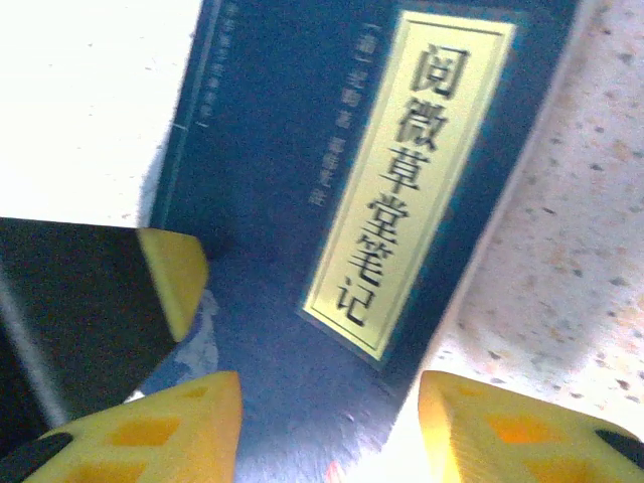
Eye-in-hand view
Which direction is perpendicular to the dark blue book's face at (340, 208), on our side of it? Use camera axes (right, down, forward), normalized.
x=-0.52, y=0.07, z=-0.85
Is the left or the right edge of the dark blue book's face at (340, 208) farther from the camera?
left
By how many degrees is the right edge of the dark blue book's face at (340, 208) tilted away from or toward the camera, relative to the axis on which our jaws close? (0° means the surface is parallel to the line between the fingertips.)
31 degrees toward
